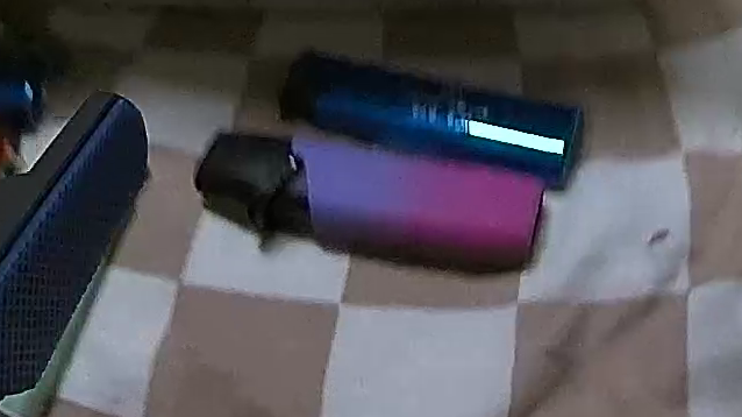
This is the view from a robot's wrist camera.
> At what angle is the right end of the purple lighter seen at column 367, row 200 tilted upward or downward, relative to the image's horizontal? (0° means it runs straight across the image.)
12 deg down
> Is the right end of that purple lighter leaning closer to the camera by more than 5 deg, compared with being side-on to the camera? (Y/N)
Y
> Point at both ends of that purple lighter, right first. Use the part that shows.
column 537, row 231 and column 199, row 157
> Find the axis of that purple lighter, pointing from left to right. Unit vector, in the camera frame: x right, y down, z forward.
[0.94, 0.21, -0.26]
